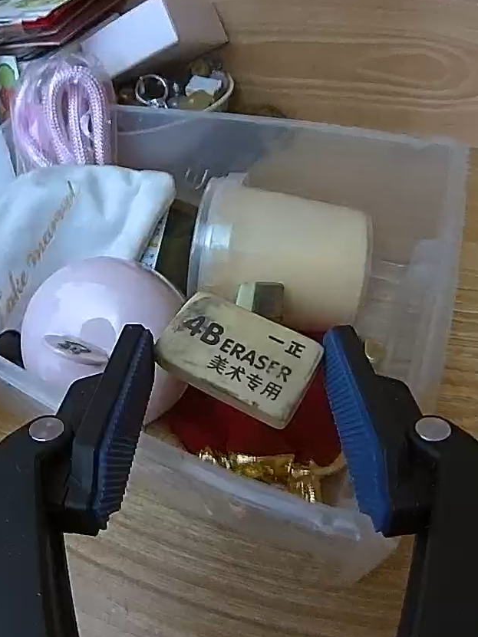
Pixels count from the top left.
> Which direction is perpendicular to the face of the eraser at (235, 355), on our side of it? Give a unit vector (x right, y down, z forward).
x=-0.03, y=-0.47, z=-0.88
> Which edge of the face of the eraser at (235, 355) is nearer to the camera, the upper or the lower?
Lower.
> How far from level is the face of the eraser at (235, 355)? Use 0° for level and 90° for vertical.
12°.
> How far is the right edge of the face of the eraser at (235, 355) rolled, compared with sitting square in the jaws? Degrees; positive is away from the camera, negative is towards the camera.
-3
